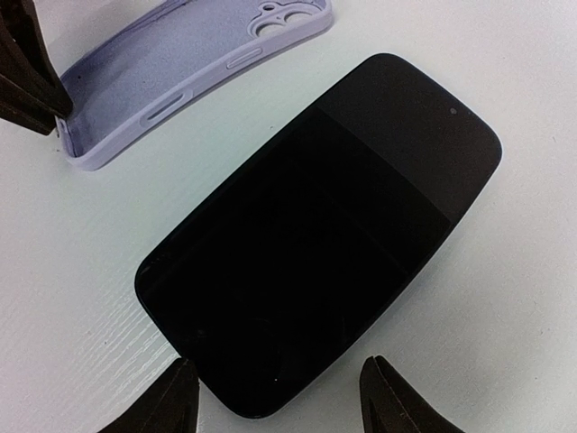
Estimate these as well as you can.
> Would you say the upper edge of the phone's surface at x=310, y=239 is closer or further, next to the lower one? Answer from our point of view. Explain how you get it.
Normal (right, down, forward): (-0.08, -0.27, -0.96)
Result: Further.
